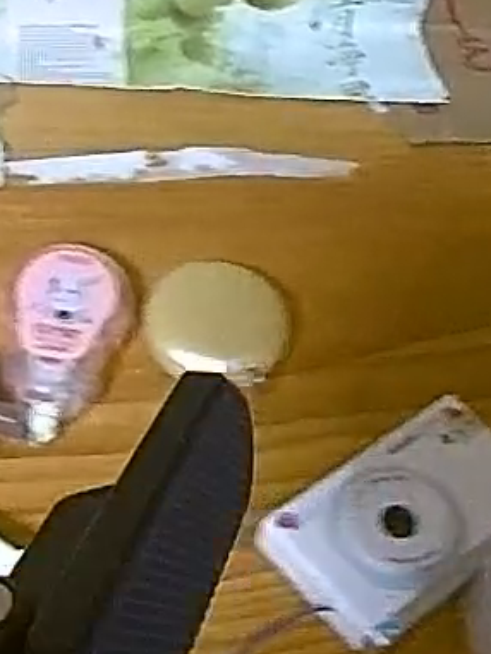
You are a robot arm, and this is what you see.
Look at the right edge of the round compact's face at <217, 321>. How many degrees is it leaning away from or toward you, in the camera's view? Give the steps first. Normal (right, down, forward): (0.09, -0.57, -0.82)
Result: 5° away
